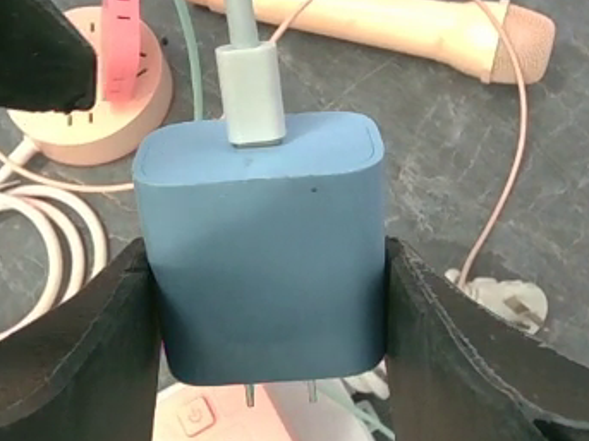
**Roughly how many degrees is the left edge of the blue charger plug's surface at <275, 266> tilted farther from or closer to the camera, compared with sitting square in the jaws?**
1° farther

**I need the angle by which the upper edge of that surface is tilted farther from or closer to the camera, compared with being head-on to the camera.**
32° closer

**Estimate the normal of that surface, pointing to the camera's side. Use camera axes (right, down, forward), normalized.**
(0.00, 0.47, -0.88)

